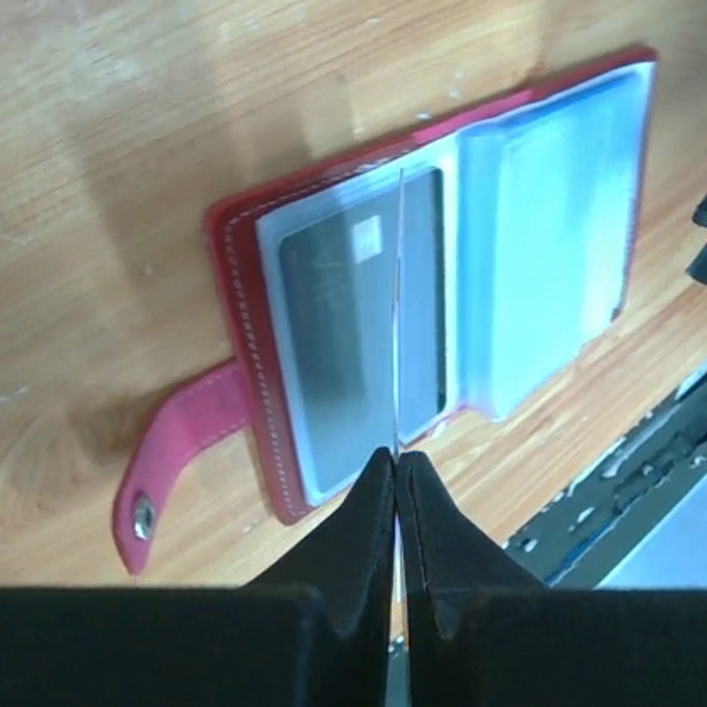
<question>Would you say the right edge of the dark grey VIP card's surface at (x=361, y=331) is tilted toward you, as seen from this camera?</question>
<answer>No</answer>
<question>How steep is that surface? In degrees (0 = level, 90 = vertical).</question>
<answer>2 degrees</answer>
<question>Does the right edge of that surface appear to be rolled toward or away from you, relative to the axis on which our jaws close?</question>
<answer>Away</answer>
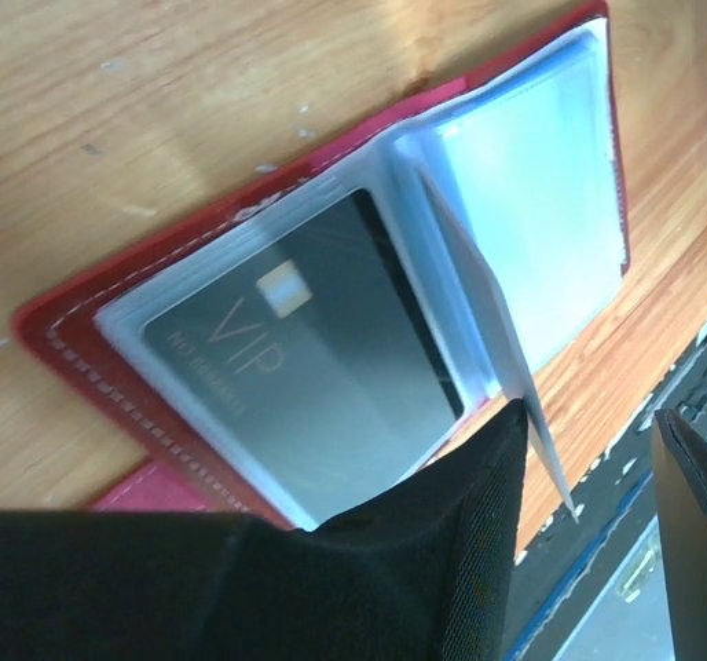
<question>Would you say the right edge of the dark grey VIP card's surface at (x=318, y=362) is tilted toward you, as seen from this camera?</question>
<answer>No</answer>
